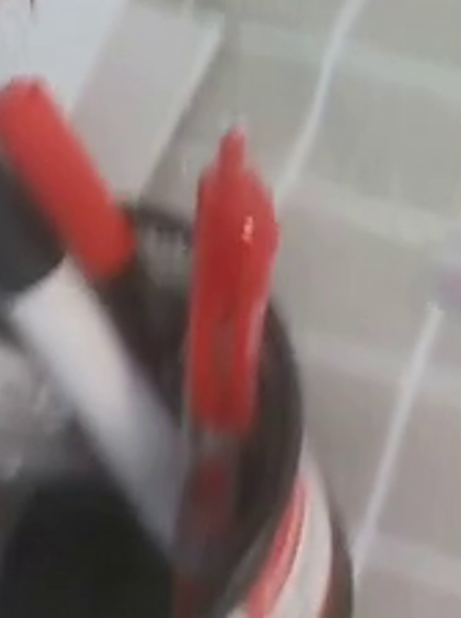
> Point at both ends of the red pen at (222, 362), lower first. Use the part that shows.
(200, 610) and (243, 133)
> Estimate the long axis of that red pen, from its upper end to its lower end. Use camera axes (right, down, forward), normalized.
(-0.08, 0.83, 0.55)
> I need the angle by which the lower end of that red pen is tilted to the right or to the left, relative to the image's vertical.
To the left by 5 degrees
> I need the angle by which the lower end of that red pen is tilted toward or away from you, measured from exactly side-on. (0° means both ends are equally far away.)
Away from me by 36 degrees
